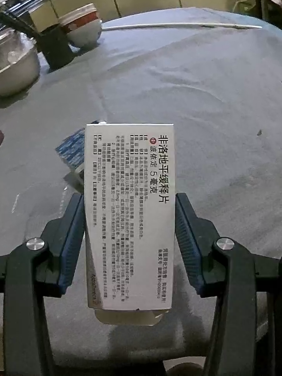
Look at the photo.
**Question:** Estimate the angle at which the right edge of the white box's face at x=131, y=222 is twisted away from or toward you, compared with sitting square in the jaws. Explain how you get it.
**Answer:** Normal (right, down, forward): x=0.03, y=0.01, z=-1.00
Line between the fingertips: x=1.00, y=0.00, z=0.07
Result: Toward me by 3 degrees

